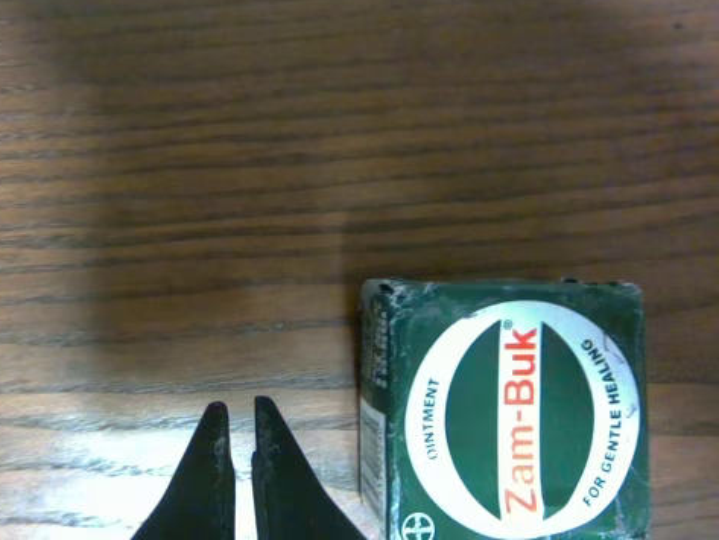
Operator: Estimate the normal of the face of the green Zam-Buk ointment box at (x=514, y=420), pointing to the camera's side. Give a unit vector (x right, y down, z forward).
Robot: [0.31, 0.00, -0.95]
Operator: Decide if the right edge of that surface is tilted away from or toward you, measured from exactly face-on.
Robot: Away.
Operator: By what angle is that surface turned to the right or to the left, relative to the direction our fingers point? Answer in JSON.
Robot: {"direction": "right", "degrees": 4}
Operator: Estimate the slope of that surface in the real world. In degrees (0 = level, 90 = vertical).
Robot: 1 degree.
